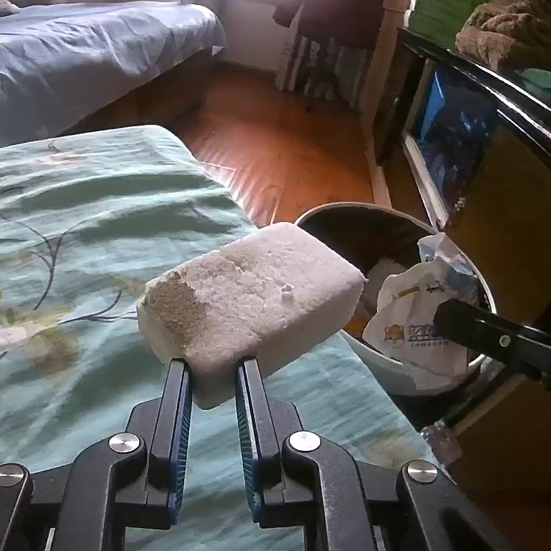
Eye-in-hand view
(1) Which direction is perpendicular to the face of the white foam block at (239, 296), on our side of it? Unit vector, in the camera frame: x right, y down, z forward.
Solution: x=0.11, y=-0.71, z=-0.70
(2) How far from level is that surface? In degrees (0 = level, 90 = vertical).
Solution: 7 degrees
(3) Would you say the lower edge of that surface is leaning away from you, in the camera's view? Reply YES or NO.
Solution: NO
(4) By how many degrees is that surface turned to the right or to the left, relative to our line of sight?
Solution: right by 4 degrees
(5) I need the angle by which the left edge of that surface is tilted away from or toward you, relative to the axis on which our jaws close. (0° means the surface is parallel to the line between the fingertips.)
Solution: away by 1 degree
